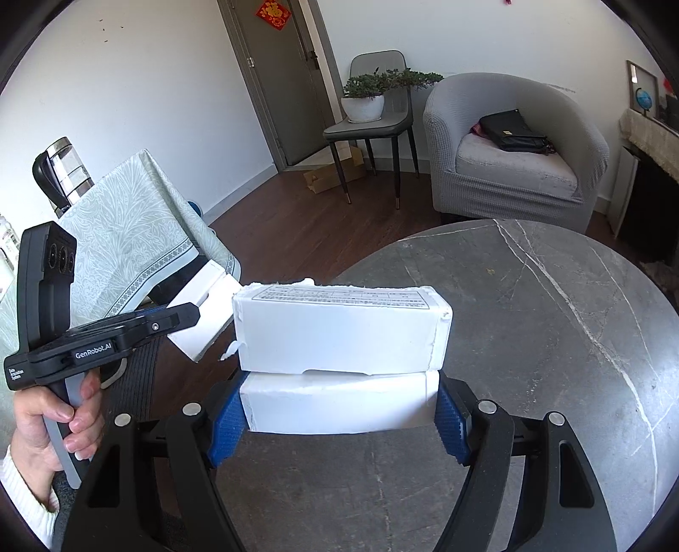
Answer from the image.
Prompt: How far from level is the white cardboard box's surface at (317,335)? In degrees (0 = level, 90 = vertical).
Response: 56 deg

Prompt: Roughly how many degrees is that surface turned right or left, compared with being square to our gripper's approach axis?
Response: left by 5 deg

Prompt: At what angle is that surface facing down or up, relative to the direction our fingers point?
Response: up by 2 deg

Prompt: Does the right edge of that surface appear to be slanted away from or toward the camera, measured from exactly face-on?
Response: toward

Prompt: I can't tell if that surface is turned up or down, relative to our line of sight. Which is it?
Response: down

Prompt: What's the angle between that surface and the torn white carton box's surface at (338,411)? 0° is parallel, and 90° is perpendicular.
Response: 5 deg

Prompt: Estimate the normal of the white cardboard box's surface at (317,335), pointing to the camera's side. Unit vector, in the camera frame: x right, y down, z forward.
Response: [-0.08, 0.17, -0.98]

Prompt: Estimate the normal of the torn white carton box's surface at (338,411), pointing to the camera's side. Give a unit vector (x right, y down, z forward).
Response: [0.02, 0.19, -0.98]

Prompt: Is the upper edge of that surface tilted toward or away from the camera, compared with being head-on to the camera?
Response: toward

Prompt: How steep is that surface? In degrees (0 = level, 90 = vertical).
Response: 58 deg

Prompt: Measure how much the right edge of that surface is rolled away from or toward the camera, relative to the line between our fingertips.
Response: away by 1 deg

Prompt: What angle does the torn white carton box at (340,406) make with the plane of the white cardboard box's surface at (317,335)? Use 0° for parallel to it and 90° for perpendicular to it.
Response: 5 deg

